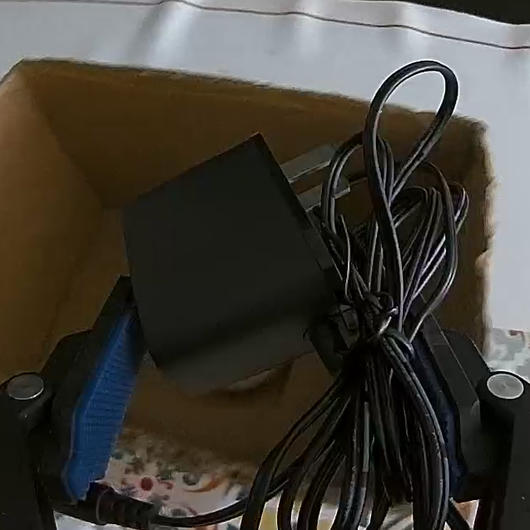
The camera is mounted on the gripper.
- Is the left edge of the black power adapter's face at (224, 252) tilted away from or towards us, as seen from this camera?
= Away
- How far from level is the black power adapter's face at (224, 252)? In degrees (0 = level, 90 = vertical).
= 11°
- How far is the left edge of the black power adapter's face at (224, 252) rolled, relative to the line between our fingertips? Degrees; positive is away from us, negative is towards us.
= 15
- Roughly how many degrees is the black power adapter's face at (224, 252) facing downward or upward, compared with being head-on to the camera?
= Up by 32°
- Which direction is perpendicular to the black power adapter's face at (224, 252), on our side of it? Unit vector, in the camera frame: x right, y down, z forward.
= (-0.26, -0.48, -0.84)
